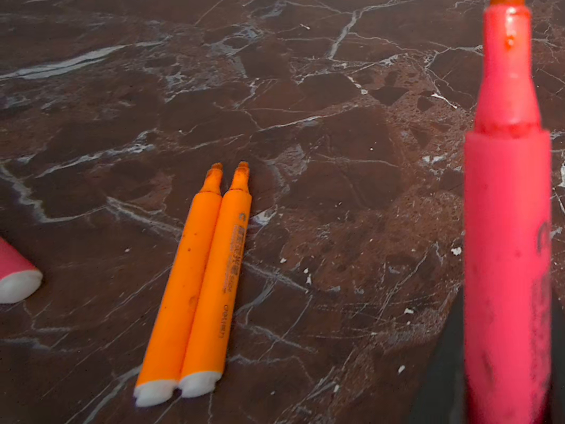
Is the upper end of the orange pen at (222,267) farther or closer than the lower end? farther
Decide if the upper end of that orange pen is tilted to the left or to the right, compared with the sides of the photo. to the right
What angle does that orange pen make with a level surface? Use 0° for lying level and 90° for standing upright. 0 degrees
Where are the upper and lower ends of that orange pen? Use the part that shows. (244,162) and (195,396)
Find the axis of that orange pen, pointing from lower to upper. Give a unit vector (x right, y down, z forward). x=0.03, y=-0.84, z=0.55
